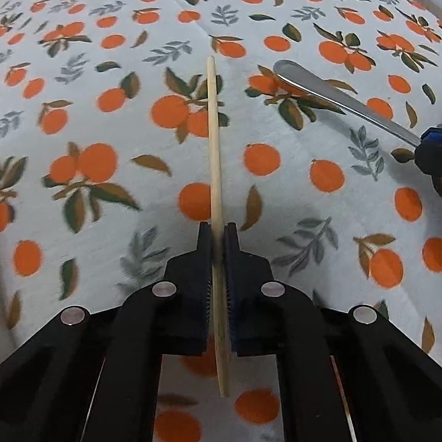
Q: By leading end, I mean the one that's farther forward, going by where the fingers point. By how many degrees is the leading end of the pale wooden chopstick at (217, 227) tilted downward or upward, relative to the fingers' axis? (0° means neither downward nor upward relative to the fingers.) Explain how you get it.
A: Ends: upper (211, 55); lower (224, 396)
Axis, lower to upper (right, down, forward): (-0.04, -0.93, 0.37)
Fingers: (-0.02, -0.46, 0.89)
Result: 41° up
